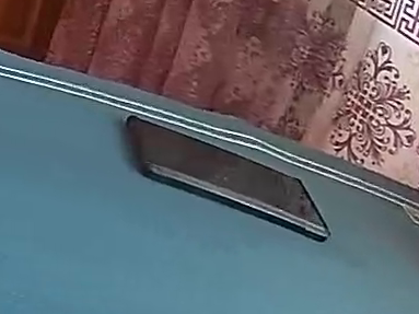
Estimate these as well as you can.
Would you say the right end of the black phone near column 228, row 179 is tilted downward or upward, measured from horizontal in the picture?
downward

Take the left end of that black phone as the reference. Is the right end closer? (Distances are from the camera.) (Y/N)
N

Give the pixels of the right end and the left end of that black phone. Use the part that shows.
column 333, row 222 and column 120, row 139

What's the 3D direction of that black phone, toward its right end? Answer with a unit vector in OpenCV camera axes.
x=0.86, y=0.29, z=0.42

